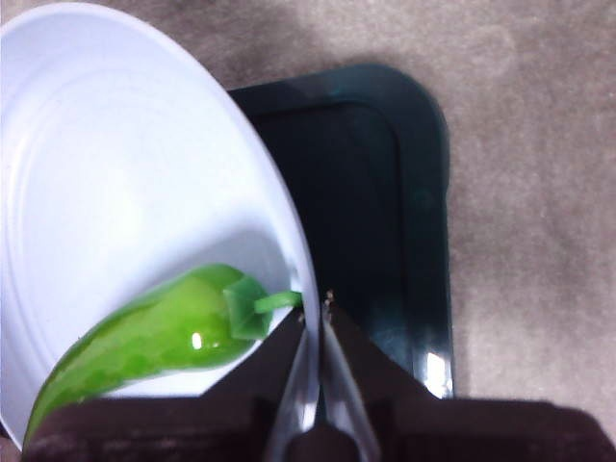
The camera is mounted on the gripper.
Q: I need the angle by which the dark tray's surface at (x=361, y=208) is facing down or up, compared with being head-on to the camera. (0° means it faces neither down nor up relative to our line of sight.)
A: 6° down.
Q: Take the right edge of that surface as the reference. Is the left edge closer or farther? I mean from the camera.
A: Farther.
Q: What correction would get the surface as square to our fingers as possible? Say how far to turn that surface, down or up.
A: Turn it 12° down.
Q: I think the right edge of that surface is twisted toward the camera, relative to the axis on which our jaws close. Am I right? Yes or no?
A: Yes.
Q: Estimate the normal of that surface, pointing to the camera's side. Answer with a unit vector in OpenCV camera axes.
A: x=-0.49, y=0.14, z=-0.86
